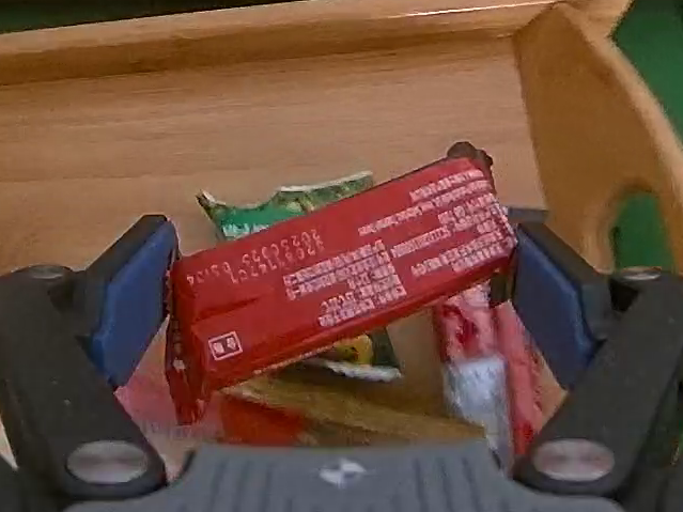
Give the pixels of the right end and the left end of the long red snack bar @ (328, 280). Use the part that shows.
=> (507, 205) and (146, 346)
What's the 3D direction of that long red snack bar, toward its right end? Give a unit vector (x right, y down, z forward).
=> (0.92, -0.37, 0.17)
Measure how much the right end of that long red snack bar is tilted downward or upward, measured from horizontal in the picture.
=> 21 degrees up
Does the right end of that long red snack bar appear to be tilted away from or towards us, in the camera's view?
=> away
